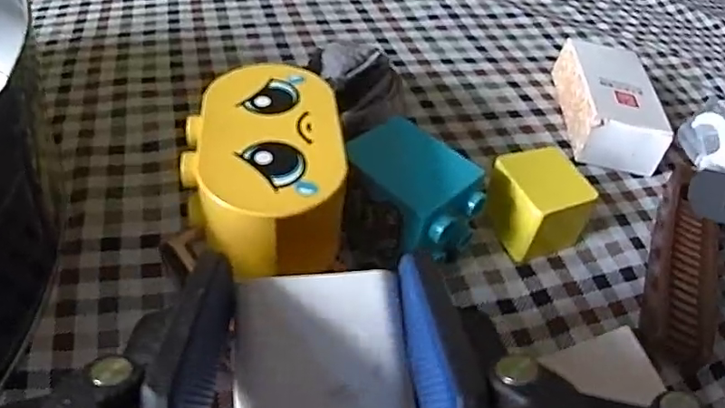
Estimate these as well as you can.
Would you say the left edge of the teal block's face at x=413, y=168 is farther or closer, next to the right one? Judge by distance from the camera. closer
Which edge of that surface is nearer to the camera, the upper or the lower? the lower edge
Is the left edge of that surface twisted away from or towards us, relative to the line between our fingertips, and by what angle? towards us by 2°
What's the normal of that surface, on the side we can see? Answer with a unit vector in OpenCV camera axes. [0.11, -0.69, -0.71]
